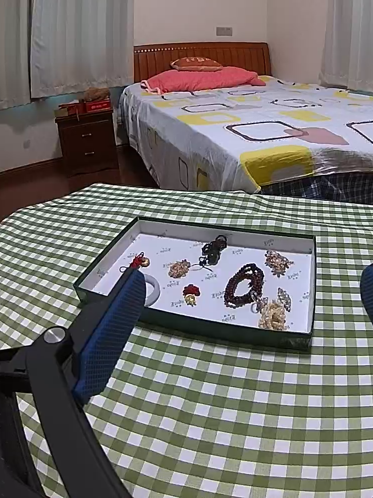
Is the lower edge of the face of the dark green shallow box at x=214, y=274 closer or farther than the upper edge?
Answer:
closer
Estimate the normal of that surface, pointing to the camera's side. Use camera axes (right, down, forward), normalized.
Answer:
x=-0.10, y=-0.81, z=-0.58
